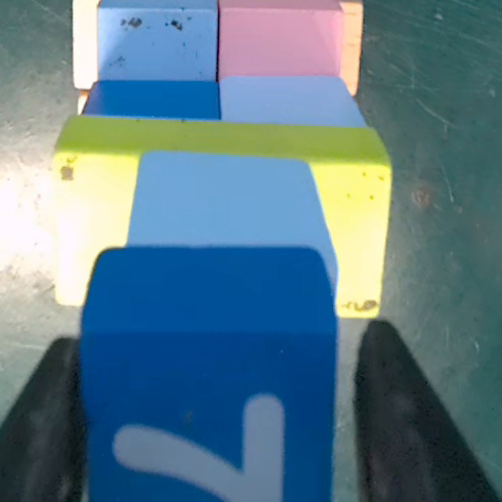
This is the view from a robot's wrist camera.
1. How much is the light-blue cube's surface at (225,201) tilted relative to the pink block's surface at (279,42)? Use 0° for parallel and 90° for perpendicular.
90°
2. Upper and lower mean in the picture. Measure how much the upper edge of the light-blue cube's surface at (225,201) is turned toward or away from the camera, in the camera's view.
65° away
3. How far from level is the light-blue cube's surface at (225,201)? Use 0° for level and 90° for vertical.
86°
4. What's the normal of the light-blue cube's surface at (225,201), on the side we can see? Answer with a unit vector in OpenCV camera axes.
(0.07, -0.88, -0.48)
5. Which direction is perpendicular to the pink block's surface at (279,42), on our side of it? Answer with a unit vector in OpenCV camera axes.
(0.03, 0.48, -0.88)
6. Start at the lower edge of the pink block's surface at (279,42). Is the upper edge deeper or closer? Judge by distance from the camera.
closer
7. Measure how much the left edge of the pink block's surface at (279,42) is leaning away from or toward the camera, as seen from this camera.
5° toward
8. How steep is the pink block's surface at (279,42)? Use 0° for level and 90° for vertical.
5°
